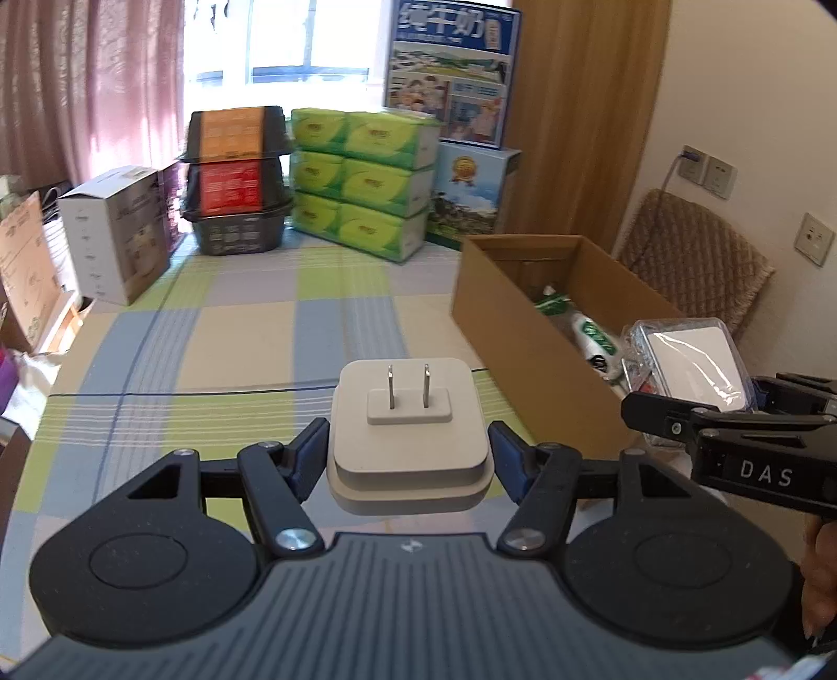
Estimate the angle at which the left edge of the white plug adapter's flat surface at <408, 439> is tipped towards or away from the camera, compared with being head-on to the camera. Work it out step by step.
Normal (right, down, forward): [0.05, -0.78, -0.62]
Result: Towards by 2°

